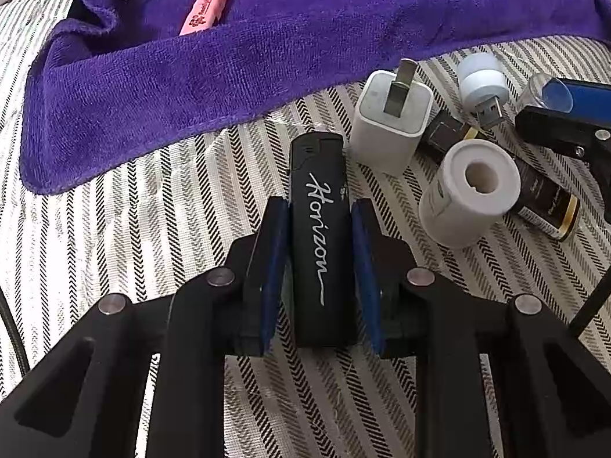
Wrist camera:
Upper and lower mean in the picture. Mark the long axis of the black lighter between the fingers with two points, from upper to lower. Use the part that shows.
<315, 130> and <329, 349>
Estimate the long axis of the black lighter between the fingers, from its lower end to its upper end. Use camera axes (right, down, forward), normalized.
[-0.04, -0.96, 0.27]
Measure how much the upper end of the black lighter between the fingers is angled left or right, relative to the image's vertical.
3 deg left.
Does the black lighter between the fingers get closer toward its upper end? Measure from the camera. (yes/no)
No.
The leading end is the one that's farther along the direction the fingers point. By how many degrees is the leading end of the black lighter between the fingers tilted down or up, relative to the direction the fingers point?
41 deg up.
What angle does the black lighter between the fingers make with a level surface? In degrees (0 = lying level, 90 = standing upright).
4 deg.
